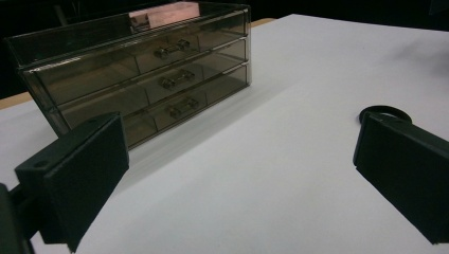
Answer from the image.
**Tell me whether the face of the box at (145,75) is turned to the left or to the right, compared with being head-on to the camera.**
right

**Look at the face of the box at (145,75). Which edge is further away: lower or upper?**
lower

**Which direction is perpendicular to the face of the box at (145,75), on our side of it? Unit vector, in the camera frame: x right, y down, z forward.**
(0.68, 0.38, -0.63)

